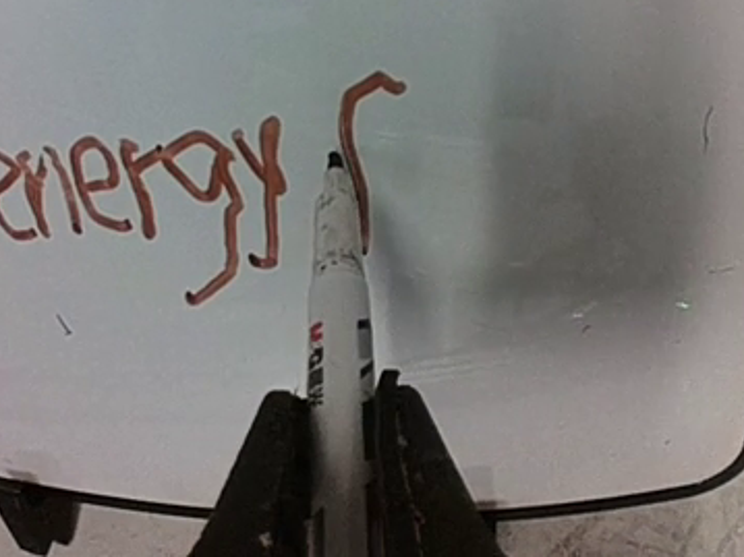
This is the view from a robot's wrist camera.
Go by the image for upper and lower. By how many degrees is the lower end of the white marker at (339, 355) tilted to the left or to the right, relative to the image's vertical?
1 degree right

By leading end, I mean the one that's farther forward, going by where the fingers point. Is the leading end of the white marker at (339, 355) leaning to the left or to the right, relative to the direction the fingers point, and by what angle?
0 degrees

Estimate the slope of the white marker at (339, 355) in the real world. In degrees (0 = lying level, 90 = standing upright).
31 degrees

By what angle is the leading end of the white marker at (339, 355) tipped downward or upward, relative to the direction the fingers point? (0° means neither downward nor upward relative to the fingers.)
7 degrees down

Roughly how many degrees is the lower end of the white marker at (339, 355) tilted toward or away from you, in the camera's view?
53 degrees toward

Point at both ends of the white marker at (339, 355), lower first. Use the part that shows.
(342, 556) and (337, 154)

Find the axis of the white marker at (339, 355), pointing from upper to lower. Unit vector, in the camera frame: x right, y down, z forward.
x=0.05, y=0.59, z=-0.80

